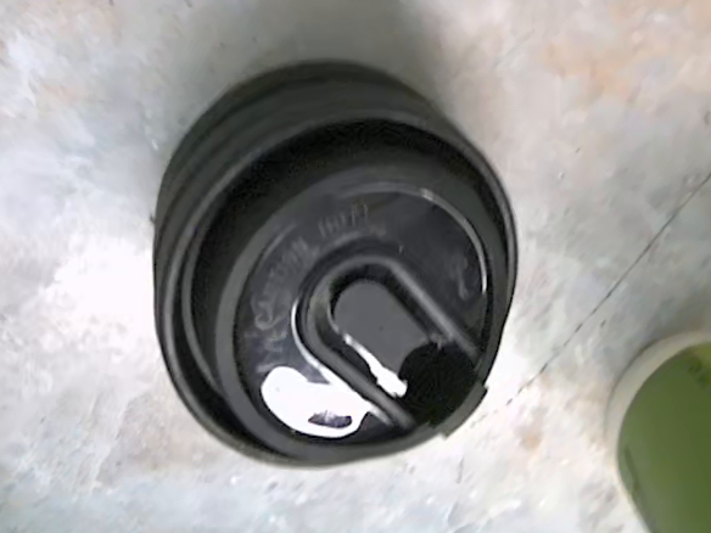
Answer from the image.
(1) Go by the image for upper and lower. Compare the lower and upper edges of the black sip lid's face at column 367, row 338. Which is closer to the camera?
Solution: upper
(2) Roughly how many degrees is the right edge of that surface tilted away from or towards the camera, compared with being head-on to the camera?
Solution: away by 18°
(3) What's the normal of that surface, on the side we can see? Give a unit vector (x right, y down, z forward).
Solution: [0.26, 0.37, -0.89]
